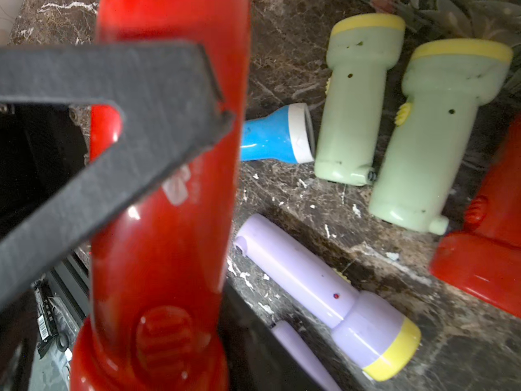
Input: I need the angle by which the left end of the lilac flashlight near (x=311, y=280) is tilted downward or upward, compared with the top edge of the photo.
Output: 40° up
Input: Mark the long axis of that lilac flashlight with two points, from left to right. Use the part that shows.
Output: (x=243, y=224) and (x=408, y=361)
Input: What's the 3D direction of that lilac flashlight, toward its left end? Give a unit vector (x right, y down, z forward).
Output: (-0.79, -0.57, 0.23)
